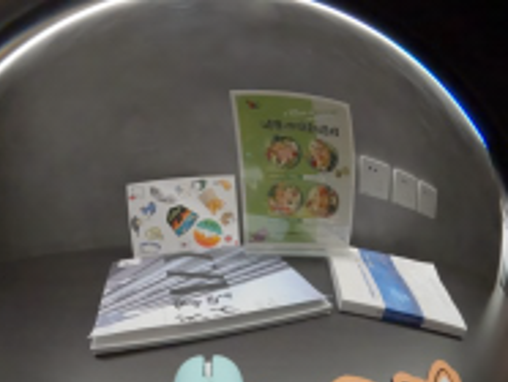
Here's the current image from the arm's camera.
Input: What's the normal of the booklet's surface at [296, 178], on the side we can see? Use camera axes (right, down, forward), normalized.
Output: [0.08, 0.12, -0.99]
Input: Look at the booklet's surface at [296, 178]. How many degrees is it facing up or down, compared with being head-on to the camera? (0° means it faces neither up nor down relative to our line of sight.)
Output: 4 degrees down
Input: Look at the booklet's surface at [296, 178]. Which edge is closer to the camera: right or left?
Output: Left
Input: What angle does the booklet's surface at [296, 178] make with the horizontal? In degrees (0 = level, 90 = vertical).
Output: 89 degrees
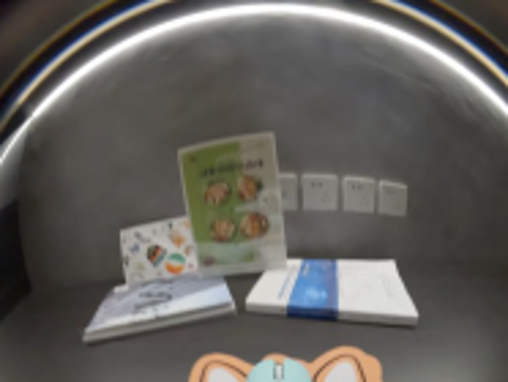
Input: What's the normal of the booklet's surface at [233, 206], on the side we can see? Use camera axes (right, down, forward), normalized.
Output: [-0.07, 0.02, -1.00]
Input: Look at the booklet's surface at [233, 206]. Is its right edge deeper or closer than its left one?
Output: Closer
